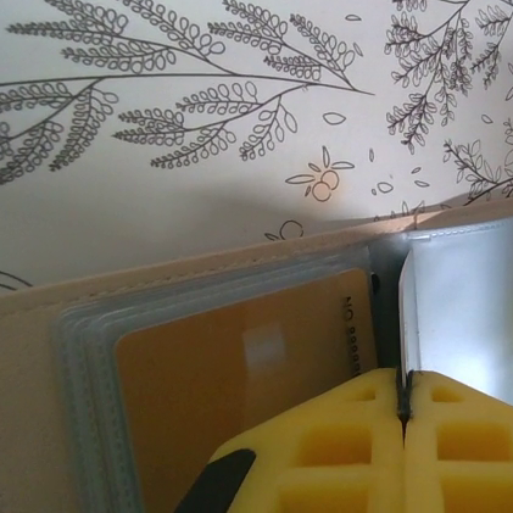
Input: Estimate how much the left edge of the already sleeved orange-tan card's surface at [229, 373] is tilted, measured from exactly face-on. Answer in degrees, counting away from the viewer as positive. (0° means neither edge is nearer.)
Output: -26
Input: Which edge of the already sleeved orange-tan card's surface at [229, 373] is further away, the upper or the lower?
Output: Lower
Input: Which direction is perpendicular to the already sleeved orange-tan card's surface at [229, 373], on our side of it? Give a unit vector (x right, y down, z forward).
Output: (0.45, 0.07, -0.89)
